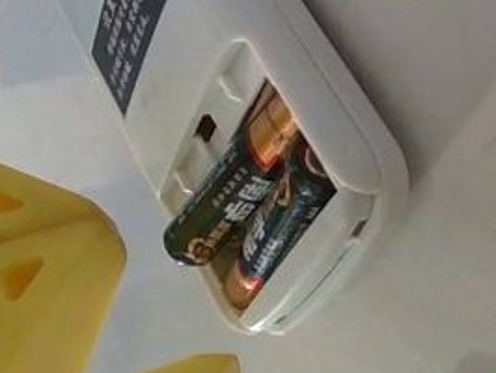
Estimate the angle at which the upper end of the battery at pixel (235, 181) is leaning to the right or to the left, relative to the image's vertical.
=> 37 deg right
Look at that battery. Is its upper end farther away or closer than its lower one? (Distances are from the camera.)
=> closer
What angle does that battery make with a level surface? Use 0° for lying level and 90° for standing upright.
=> 7 deg
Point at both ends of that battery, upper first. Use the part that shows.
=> (292, 105) and (175, 260)
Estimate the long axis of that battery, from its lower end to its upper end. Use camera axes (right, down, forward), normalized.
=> x=0.42, y=-0.55, z=-0.72
